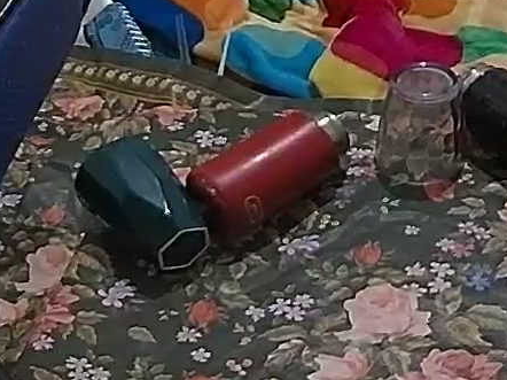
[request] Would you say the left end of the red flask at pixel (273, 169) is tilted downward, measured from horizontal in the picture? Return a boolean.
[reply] True
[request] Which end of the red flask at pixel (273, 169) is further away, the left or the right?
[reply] Right
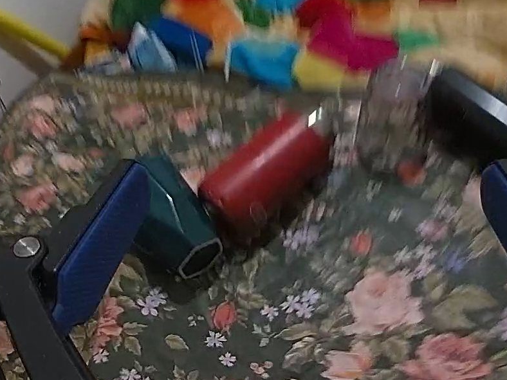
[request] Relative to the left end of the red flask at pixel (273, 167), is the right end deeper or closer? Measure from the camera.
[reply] Deeper
